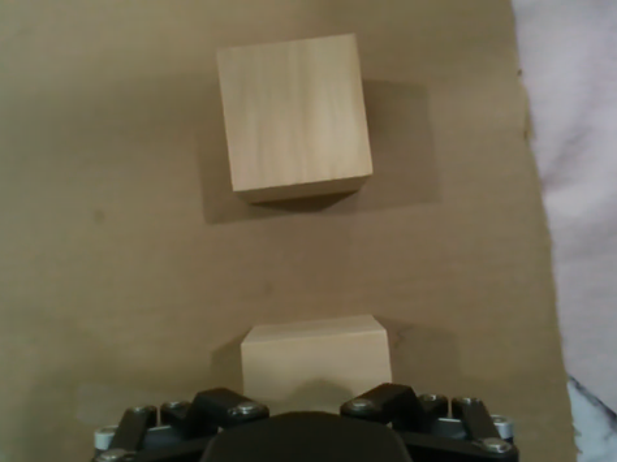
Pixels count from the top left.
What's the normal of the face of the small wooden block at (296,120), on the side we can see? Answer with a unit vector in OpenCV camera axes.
(0.00, -0.06, -1.00)
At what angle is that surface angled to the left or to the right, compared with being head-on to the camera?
1° to the left
